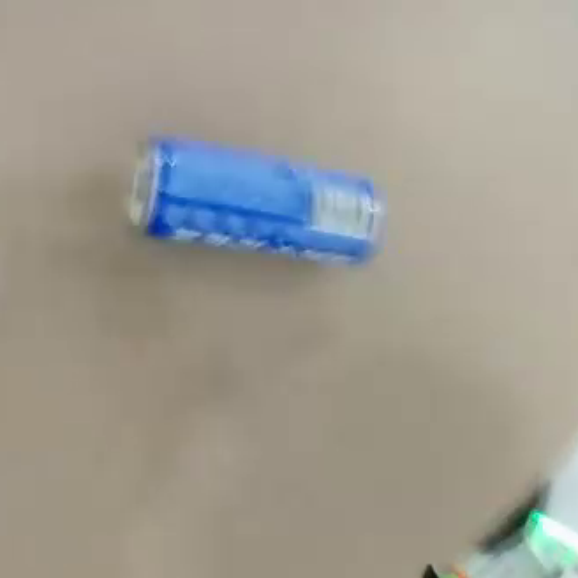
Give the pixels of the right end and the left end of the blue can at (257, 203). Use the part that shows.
(380, 232) and (132, 180)

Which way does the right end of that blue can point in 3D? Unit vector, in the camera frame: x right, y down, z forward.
(0.90, 0.16, 0.41)

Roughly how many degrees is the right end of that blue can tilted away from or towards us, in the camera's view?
Away by 21 degrees

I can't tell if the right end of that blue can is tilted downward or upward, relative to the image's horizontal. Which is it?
Down

